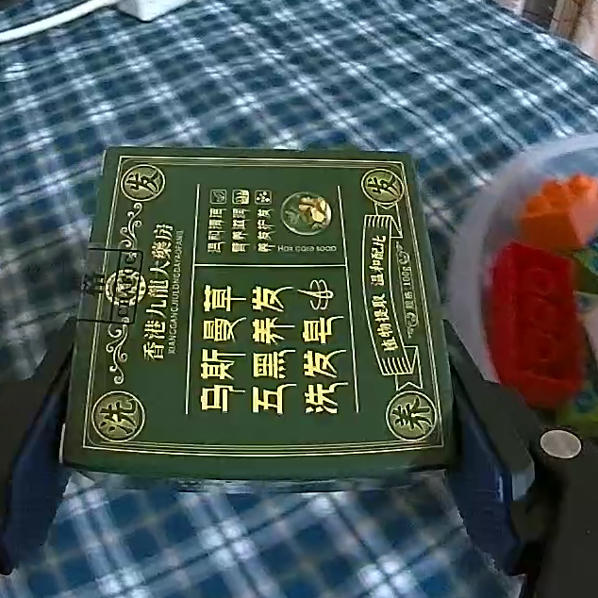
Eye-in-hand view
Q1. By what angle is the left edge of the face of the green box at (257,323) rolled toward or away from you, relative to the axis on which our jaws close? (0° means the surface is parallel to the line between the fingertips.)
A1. toward me by 1 degree

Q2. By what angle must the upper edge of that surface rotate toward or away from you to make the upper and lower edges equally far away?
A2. turn it toward me by 21 degrees

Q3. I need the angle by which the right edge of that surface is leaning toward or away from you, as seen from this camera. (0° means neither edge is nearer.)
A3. away from me by 2 degrees

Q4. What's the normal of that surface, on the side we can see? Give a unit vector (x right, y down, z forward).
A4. (0.10, -0.40, -0.91)

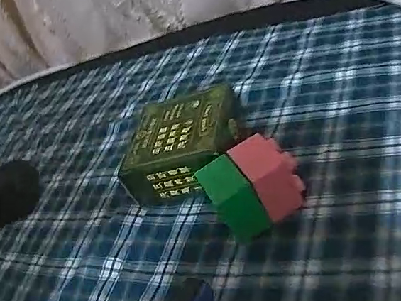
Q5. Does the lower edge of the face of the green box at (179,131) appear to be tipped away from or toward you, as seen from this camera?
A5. toward me

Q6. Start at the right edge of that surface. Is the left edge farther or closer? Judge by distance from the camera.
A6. farther

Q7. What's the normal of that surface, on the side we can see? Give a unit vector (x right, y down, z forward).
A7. (-0.42, -0.69, -0.59)

